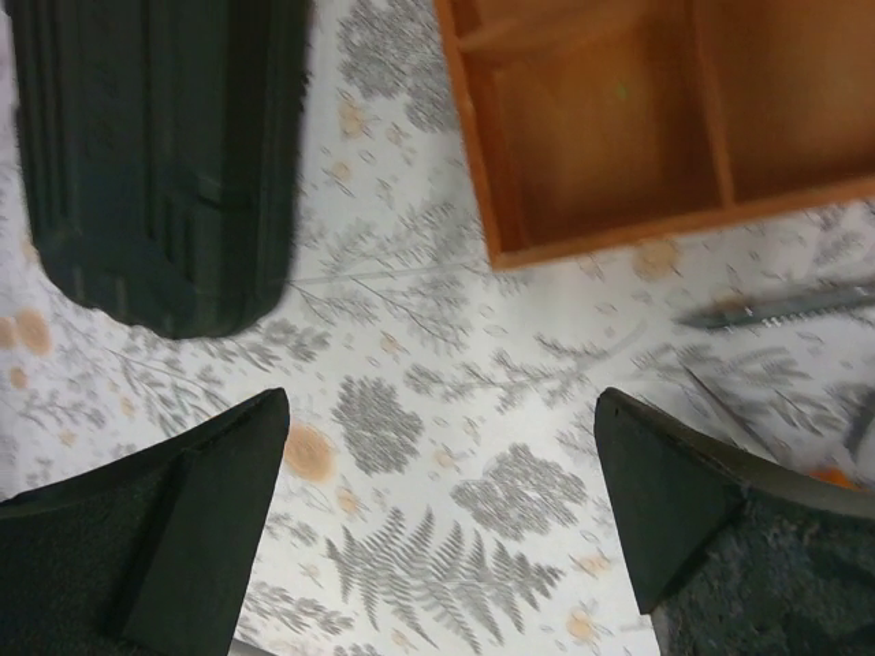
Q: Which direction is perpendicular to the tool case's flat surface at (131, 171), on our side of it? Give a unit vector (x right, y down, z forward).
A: (-0.38, 0.23, -0.90)
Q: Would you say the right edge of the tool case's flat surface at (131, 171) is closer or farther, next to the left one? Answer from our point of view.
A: Closer
